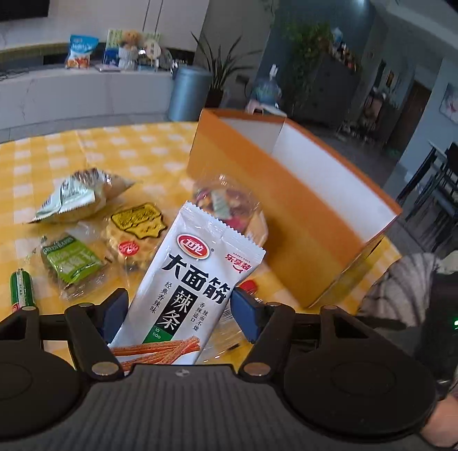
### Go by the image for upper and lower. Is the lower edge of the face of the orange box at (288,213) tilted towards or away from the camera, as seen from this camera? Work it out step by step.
Normal (right, down, forward): [-0.74, 0.20, -0.64]
Result: Away from the camera

